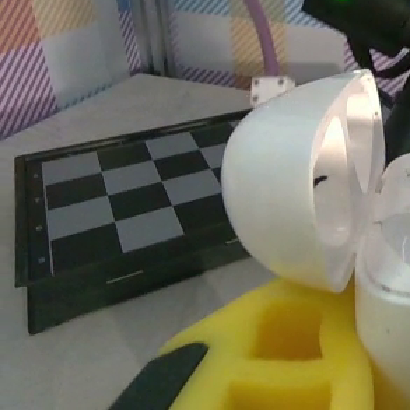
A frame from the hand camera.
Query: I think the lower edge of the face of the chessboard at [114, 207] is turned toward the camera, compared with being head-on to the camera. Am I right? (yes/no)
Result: Yes
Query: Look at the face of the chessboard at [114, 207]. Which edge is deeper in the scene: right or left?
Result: Left
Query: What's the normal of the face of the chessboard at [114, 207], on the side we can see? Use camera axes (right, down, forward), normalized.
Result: (-0.12, -0.82, -0.56)
